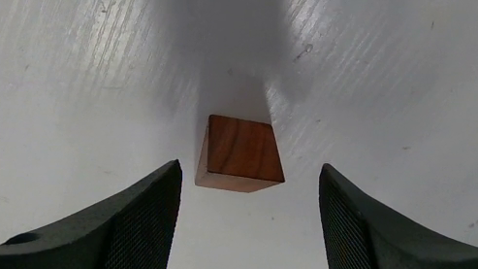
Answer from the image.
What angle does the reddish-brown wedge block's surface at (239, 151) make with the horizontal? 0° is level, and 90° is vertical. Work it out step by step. Normal (right, down, forward): [0.17, -0.69, -0.70]
Up: [0.06, 0.56, -0.83]
Result: 78°.
